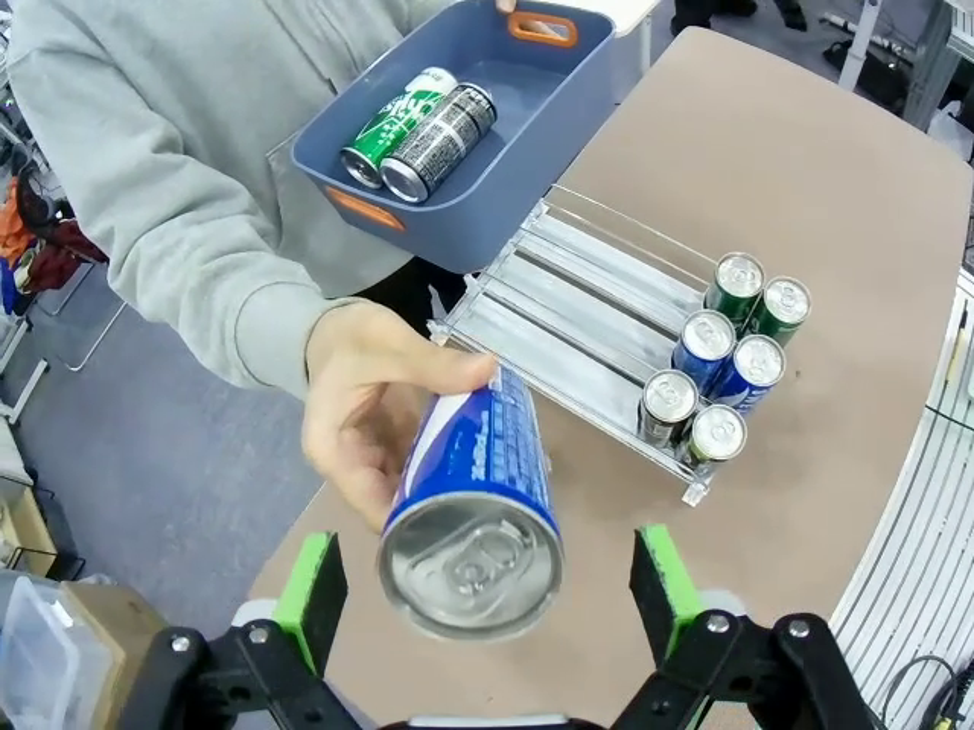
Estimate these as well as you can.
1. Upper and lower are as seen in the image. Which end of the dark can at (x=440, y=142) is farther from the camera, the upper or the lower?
The upper end.
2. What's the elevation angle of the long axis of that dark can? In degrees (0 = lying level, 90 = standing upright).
0°.
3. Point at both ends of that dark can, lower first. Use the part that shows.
(x=395, y=194) and (x=486, y=92)
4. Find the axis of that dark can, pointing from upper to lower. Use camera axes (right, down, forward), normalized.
(-0.55, 0.81, -0.20)
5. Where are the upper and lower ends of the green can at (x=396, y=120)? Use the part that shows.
(x=447, y=70) and (x=347, y=172)
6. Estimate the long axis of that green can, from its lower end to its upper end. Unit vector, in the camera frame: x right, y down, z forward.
(0.59, -0.79, 0.15)
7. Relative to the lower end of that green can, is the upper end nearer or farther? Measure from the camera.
Farther.
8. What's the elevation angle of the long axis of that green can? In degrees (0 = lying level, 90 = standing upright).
1°.
